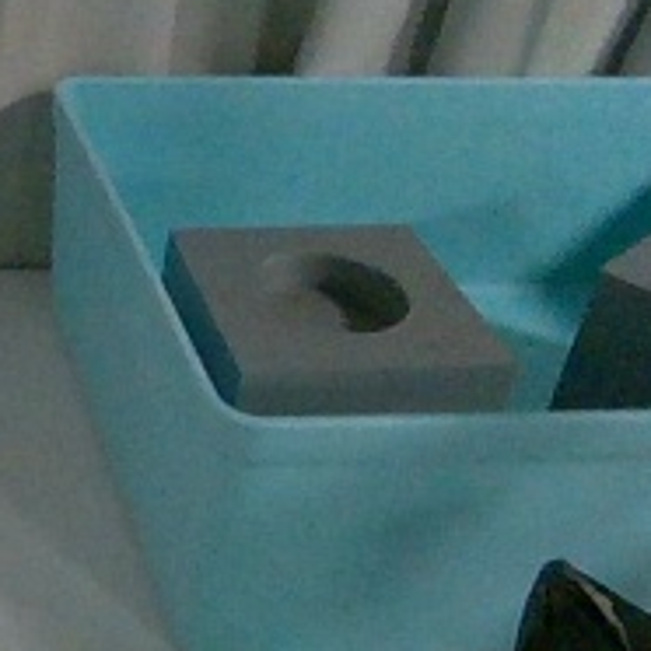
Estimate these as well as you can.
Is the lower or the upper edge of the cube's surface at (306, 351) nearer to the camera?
Lower
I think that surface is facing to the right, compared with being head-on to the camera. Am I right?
Yes
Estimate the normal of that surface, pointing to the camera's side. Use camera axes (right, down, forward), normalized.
x=0.19, y=-0.82, z=-0.54
